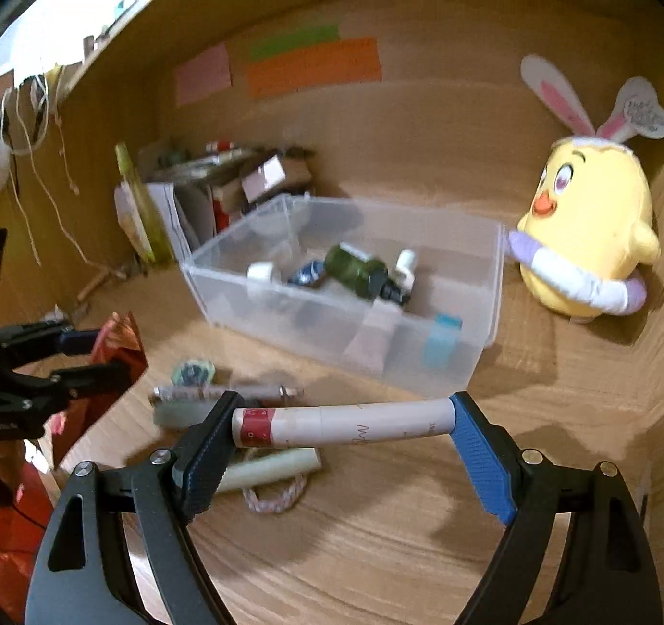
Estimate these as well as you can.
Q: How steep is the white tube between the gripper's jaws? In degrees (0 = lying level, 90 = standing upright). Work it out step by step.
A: Ends: right (455, 412); left (231, 428)
Axis, left to right (right, down, forward): [1.00, -0.04, 0.05]
Up: [-0.14, -0.75, -0.65]
Result: 8°
